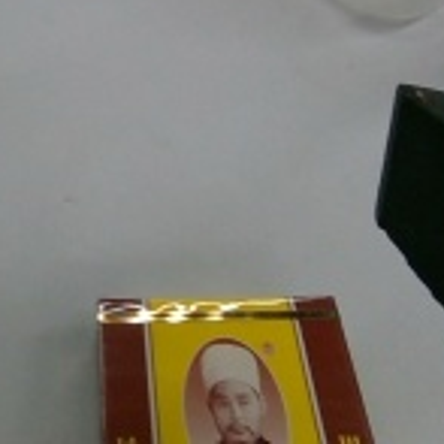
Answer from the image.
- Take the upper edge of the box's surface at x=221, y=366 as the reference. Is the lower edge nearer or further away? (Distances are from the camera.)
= nearer
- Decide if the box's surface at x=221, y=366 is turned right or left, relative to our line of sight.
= right
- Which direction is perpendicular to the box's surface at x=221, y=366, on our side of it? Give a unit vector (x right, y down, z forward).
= (0.15, -0.50, -0.85)
